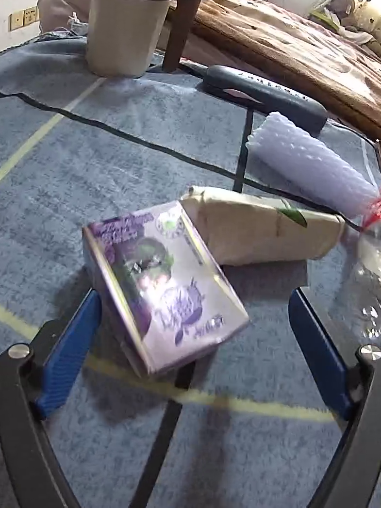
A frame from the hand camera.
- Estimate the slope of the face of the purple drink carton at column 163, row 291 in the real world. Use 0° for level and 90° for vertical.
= 2°
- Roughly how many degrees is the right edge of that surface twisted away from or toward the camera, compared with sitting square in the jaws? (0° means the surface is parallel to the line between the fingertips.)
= 14° away
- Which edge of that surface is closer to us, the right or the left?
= left
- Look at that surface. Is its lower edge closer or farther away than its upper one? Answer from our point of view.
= closer
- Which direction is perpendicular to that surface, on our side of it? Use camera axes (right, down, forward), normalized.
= [0.25, -0.48, -0.84]
